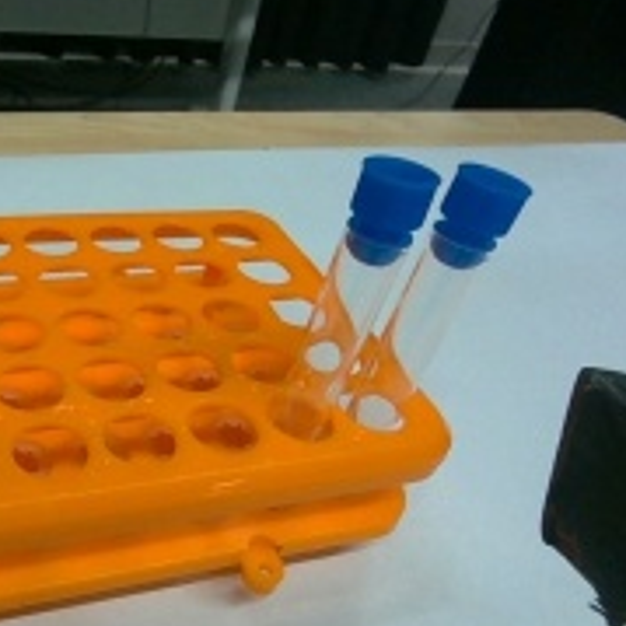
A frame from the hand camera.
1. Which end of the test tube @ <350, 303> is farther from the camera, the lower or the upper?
lower
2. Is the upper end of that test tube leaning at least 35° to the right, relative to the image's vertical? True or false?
false
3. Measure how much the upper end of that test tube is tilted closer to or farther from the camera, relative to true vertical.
closer by 2°
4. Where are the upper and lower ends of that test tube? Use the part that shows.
<410, 161> and <293, 436>
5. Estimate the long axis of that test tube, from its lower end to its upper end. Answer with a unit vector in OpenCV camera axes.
x=0.28, y=-0.77, z=-0.57
